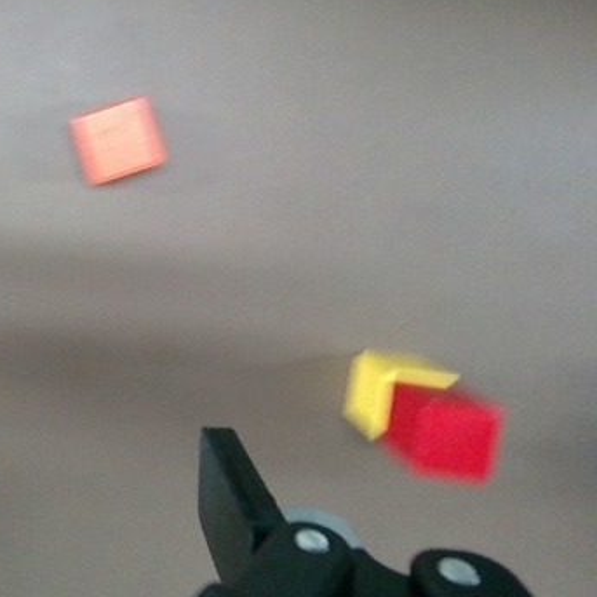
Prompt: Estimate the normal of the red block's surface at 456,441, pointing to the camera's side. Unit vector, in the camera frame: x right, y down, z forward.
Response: x=0.26, y=0.25, z=-0.93

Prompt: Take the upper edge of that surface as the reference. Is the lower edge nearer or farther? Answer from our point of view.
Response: Farther

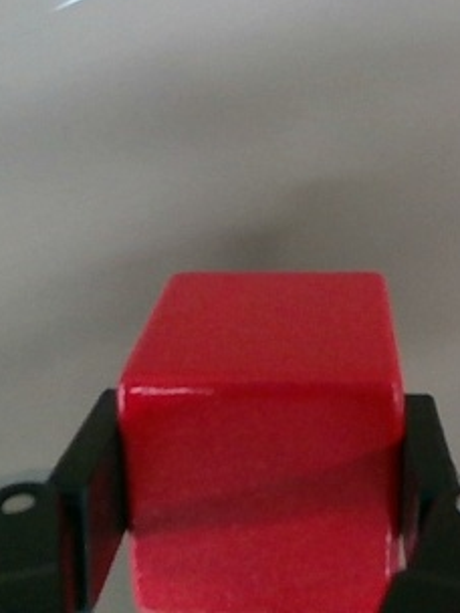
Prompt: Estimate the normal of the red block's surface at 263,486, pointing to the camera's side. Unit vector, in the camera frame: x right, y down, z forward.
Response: x=-0.13, y=0.42, z=-0.90

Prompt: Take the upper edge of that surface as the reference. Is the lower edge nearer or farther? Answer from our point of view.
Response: Farther

